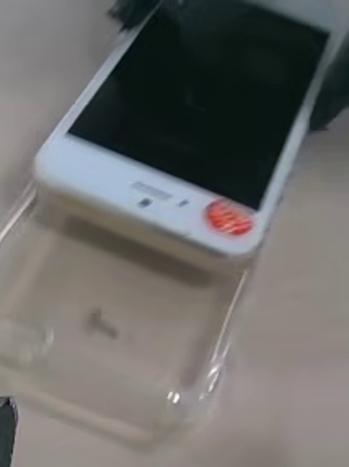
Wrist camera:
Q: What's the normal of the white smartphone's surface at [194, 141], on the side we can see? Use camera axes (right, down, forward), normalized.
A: (0.20, -0.69, -0.70)
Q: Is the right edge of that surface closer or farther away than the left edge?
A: farther away
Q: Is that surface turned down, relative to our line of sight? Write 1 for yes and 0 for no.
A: 0
